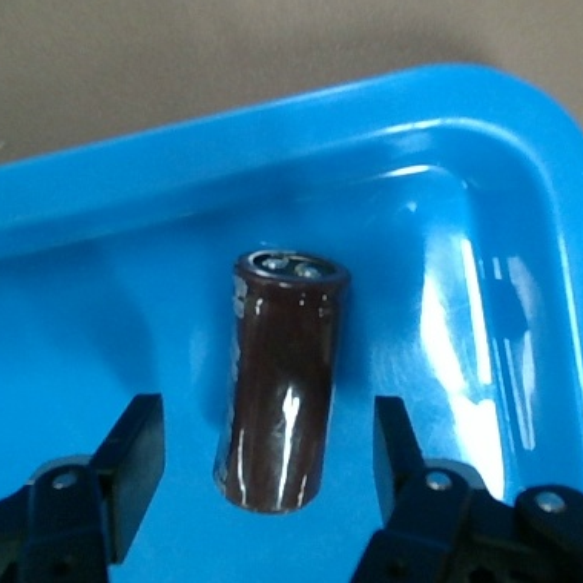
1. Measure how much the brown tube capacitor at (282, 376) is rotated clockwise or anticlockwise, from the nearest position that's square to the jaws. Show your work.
Ends: lower (265, 514); upper (297, 251)
Axis, upper to lower (right, down, forward): x=-0.12, y=0.96, z=0.27
Fingers: x=0.02, y=-0.20, z=0.98
Result: 8° clockwise
